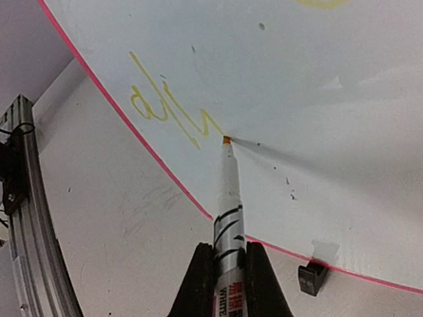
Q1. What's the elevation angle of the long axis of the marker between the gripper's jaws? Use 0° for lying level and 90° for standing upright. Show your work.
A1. Ends: upper (229, 137); lower (228, 316)
Axis, lower to upper (right, down, forward): [0.05, -0.64, 0.76]
Up: [-0.50, -0.40, -0.77]
Result: 20°.

